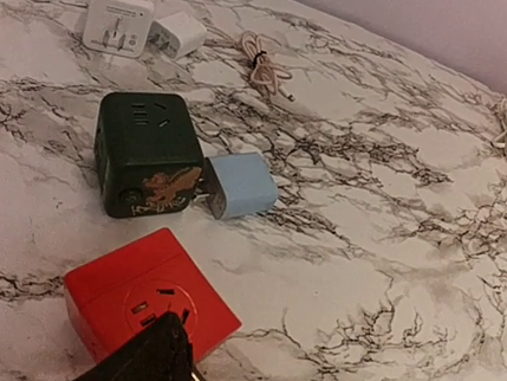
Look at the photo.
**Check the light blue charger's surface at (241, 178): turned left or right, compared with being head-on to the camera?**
right

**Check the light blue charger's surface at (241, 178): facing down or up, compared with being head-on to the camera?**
up

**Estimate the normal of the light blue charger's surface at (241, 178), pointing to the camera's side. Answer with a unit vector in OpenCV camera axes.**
x=0.37, y=-0.54, z=-0.75

